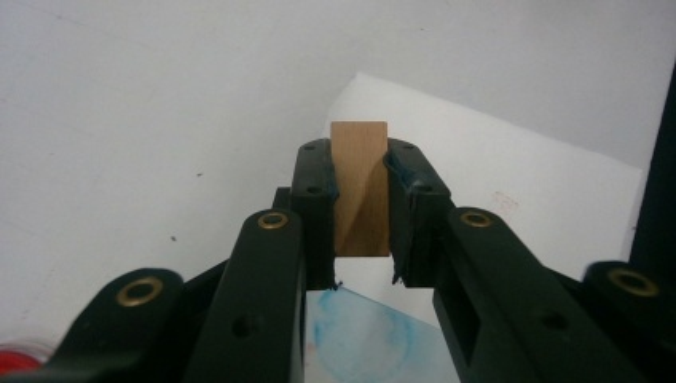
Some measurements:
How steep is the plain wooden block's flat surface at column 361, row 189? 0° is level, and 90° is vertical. 17 deg.
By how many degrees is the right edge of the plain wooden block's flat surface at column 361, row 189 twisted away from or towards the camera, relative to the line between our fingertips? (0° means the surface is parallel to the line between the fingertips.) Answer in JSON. {"direction": "away", "degrees": 2}
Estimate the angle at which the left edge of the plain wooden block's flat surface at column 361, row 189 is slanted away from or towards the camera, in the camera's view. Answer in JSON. {"direction": "towards", "degrees": 6}
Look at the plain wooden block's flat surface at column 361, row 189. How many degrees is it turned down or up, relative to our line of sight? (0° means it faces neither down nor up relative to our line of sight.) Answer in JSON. {"direction": "down", "degrees": 3}
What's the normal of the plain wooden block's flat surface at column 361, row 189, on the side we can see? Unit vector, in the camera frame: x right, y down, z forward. (0.03, 0.06, -1.00)
